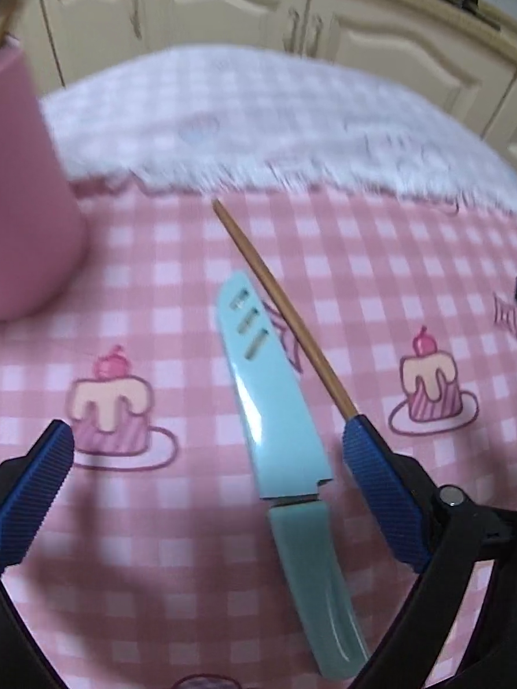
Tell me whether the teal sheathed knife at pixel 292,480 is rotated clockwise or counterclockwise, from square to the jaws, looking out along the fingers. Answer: Counterclockwise
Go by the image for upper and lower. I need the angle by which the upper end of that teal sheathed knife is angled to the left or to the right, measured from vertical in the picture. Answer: 15 degrees to the left
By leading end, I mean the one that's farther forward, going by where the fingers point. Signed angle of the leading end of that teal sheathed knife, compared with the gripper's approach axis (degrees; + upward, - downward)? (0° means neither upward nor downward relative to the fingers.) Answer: 49
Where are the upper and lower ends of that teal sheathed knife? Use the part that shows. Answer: 232,273 and 339,680
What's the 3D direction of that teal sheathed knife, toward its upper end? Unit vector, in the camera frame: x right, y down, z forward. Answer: (-0.28, -0.90, 0.33)
